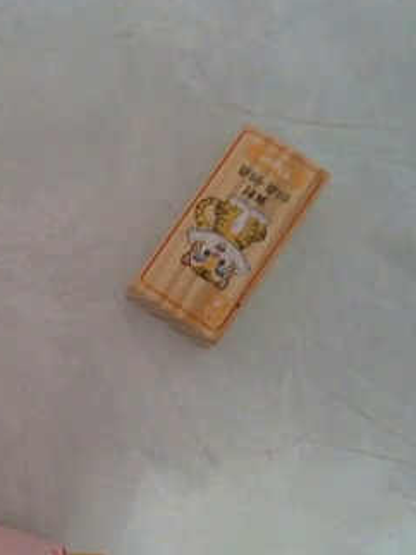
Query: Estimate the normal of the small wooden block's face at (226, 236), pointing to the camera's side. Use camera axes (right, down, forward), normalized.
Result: (0.22, -0.23, -0.95)
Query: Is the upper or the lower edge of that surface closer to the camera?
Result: lower
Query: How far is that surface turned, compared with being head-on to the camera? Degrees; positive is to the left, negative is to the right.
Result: -15
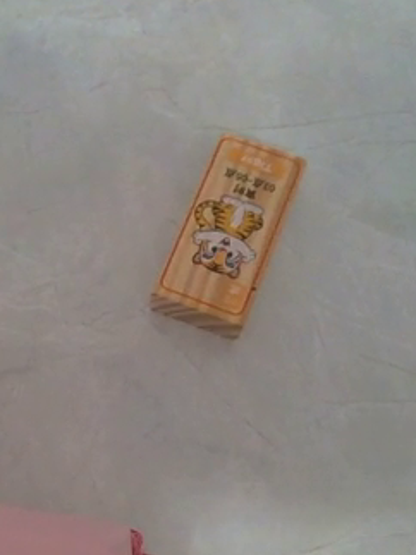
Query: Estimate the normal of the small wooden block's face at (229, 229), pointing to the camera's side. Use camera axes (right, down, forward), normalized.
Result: (0.10, -0.39, -0.92)
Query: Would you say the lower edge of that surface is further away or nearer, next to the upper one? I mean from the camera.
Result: nearer
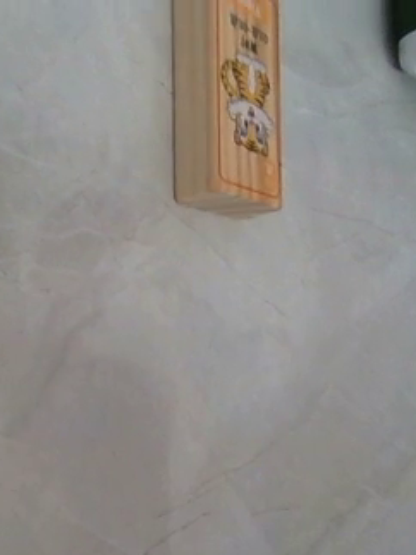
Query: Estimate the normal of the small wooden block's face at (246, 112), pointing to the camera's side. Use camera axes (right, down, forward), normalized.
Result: (0.75, -0.14, -0.64)
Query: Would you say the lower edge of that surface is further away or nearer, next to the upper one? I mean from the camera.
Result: nearer
